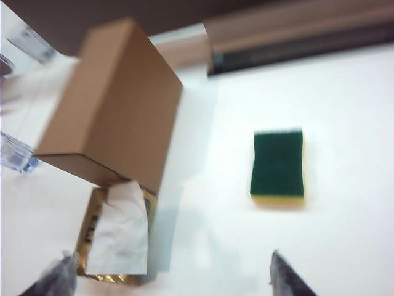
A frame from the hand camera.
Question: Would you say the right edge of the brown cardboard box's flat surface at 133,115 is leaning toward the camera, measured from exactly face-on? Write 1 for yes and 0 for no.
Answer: 0

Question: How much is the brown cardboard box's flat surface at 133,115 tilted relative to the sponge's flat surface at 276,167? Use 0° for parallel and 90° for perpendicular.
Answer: 87°

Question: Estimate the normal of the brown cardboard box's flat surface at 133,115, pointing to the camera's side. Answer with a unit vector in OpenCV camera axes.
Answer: (0.89, -0.05, -0.46)

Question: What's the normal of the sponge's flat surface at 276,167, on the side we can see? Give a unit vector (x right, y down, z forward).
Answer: (-0.38, -0.47, -0.80)

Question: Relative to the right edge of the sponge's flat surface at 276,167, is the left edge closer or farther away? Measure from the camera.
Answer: farther away

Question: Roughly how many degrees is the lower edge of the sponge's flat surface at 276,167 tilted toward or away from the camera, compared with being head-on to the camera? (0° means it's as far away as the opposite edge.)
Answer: toward by 24°

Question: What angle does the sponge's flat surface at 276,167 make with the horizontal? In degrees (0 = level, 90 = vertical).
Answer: 1°

